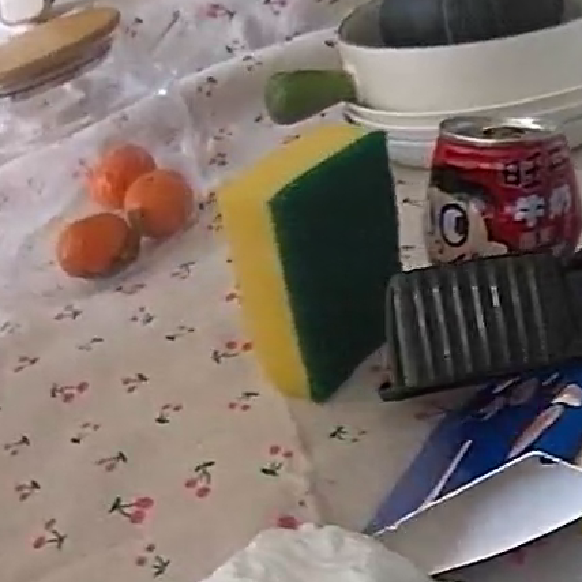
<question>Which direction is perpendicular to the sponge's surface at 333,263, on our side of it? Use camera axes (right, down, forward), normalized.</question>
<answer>(0.68, 0.21, -0.70)</answer>
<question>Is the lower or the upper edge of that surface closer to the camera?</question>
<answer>Upper.</answer>
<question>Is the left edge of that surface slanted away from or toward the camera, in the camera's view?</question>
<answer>Toward.</answer>
